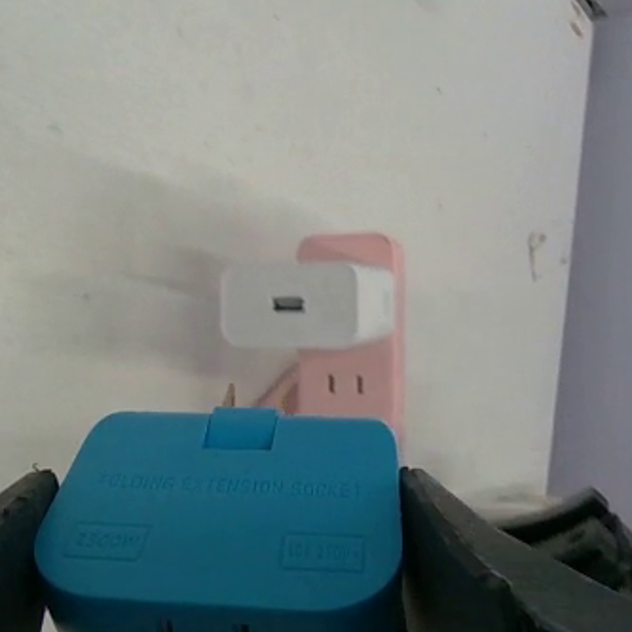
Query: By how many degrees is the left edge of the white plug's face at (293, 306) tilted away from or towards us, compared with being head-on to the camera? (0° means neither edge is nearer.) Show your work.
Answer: Normal (right, down, forward): [-0.35, 0.13, -0.93]
Result: Away by 22°
